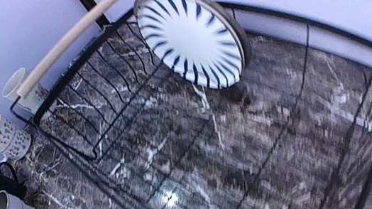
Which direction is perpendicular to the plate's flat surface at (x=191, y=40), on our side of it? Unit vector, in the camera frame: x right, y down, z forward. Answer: (-0.55, 0.74, -0.38)
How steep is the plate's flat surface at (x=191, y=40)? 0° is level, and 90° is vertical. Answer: 89°
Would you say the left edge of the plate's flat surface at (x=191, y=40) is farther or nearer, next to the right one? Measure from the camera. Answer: farther
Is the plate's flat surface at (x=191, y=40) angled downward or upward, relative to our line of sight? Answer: down
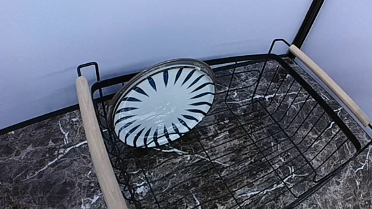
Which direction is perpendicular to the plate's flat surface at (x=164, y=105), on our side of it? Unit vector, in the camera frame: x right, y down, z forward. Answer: (0.45, 0.68, -0.58)
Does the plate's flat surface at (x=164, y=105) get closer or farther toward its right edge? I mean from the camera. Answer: farther
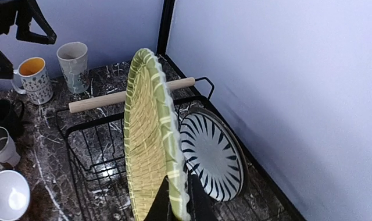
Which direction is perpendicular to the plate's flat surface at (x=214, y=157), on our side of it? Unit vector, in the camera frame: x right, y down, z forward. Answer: (-0.84, 0.26, -0.47)
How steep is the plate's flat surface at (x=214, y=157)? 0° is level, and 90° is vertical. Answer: 89°
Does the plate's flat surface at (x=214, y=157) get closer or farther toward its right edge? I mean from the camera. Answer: closer
